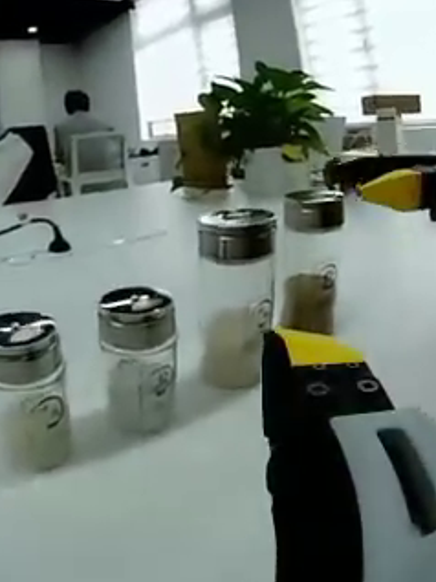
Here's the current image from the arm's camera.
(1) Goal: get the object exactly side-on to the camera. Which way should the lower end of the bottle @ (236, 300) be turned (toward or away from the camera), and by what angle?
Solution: turn it 24 deg toward the camera
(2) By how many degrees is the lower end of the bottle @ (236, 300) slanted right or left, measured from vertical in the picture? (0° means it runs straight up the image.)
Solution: 2 deg left
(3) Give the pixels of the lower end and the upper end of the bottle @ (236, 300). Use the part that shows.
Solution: (229, 388) and (237, 210)
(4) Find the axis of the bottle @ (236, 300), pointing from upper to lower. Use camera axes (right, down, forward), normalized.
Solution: (0.00, 0.93, 0.36)
